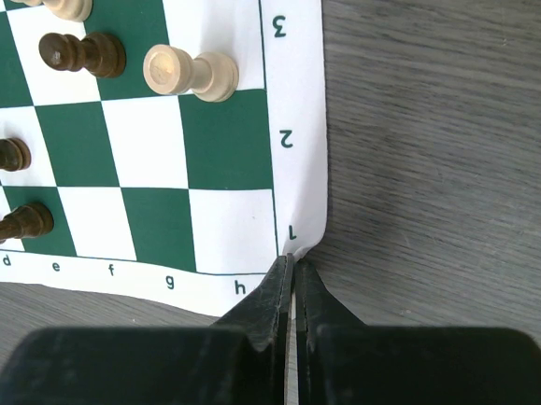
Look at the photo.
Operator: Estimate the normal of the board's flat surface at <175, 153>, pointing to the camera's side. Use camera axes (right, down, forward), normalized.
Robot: [-0.35, 0.29, -0.89]
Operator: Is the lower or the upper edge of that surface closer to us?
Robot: upper
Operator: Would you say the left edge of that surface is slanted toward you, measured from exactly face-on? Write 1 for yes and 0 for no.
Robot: 0
